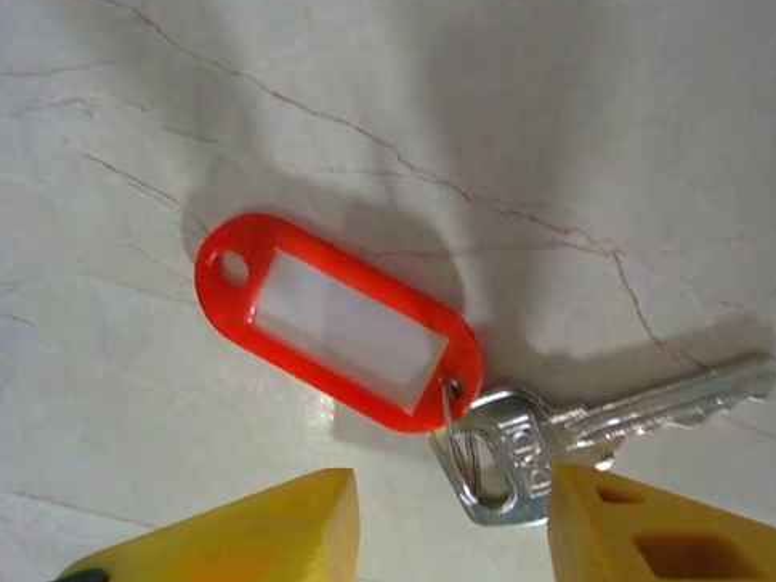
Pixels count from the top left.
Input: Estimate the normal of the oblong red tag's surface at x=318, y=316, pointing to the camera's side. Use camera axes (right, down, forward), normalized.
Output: x=-0.21, y=0.31, z=-0.93
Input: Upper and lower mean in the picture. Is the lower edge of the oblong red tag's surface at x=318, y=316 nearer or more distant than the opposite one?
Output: more distant
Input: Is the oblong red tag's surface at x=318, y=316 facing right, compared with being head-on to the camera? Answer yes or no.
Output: no
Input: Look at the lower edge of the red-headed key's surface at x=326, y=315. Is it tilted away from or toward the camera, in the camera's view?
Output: away from the camera
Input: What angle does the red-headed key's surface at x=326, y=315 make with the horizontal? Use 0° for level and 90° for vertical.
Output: 1°
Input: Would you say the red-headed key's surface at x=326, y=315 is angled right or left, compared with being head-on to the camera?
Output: left
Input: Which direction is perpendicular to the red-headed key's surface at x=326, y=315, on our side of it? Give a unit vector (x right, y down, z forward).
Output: x=-0.22, y=0.31, z=-0.93
